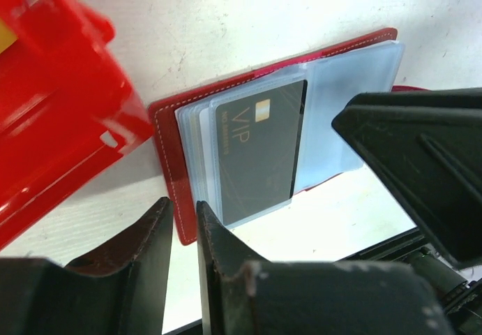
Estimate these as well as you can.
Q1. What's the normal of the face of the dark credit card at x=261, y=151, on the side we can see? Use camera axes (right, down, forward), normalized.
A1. x=0.51, y=0.53, z=-0.68

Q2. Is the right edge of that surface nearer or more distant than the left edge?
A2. More distant.

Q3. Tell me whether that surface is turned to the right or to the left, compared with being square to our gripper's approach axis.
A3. To the right.

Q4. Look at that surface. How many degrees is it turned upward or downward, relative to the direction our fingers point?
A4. 15° upward.

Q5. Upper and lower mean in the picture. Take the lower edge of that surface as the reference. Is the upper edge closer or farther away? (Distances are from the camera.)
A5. Closer.

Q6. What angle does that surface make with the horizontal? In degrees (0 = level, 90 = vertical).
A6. 1°.

